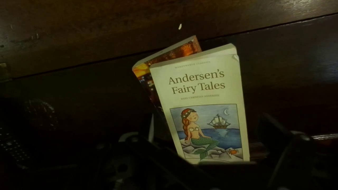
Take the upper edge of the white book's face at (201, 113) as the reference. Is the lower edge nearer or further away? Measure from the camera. further away
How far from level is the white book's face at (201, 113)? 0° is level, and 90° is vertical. 8°
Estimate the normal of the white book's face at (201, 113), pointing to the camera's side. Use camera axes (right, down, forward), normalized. (-0.21, 0.48, -0.85)
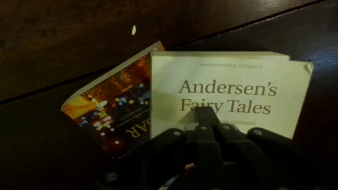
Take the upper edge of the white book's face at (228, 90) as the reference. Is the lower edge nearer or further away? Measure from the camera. further away
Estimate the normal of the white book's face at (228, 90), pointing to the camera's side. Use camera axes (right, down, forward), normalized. (-0.01, 0.35, -0.94)
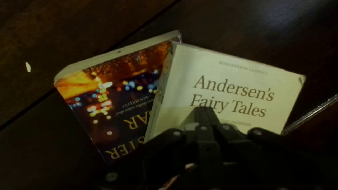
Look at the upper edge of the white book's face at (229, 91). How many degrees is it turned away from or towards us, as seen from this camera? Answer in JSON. {"direction": "towards", "degrees": 21}
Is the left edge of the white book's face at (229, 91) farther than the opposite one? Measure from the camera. no
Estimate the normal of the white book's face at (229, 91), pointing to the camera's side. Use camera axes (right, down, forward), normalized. (0.12, 0.35, -0.93)
